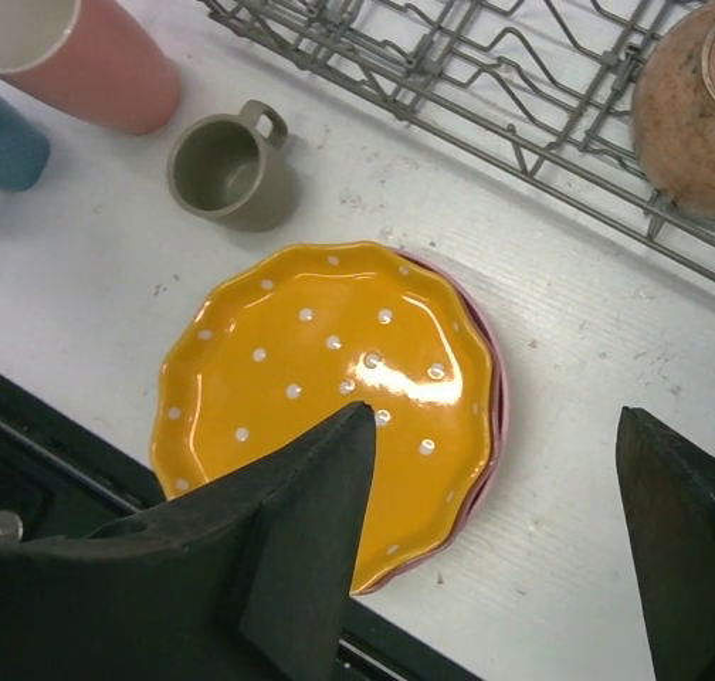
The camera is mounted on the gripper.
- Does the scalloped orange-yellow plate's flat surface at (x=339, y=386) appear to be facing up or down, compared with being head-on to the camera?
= Up.
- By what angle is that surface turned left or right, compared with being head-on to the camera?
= 22° left.
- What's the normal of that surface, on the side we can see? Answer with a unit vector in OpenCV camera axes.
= [-0.35, -0.22, -0.91]
